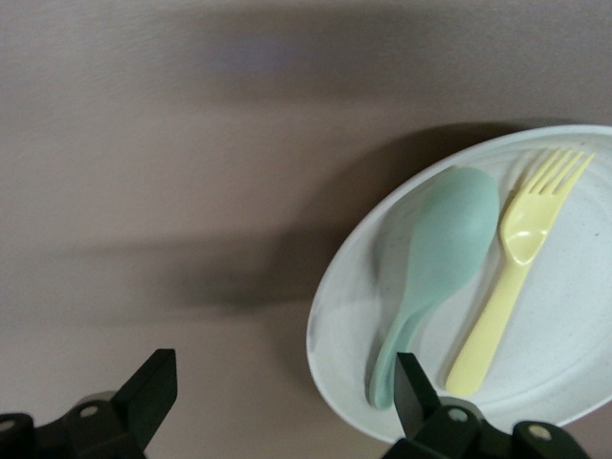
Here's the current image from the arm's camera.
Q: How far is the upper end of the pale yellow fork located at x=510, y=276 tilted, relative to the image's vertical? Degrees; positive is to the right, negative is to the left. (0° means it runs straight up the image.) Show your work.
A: Ends: upper x=560, y=146; lower x=461, y=399
Result: 22
